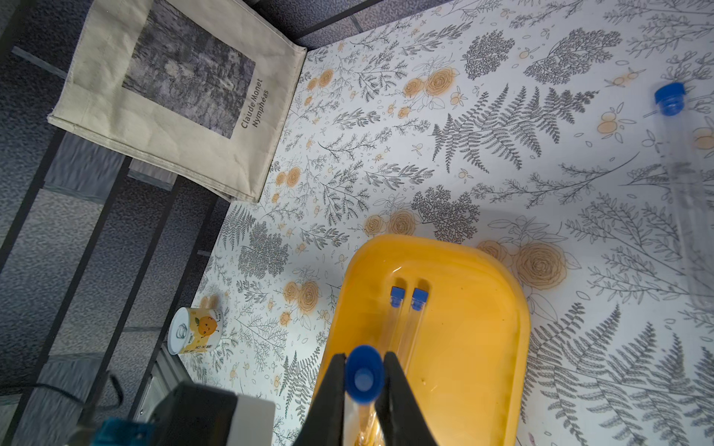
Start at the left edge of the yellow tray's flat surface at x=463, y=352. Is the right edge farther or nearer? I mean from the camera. nearer
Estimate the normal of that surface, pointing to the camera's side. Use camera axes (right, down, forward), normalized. x=-0.57, y=-0.29, z=-0.77
